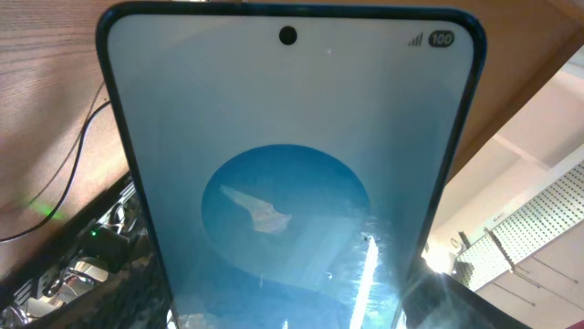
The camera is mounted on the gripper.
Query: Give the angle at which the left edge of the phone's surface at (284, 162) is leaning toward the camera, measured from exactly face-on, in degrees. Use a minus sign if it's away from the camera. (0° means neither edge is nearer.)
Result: -3
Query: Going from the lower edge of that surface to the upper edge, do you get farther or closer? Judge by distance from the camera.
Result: Closer.
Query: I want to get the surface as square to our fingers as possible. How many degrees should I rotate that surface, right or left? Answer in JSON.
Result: {"turn": "right", "degrees": 1}
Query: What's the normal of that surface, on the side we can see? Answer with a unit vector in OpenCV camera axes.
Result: (-0.02, 0.43, -0.90)
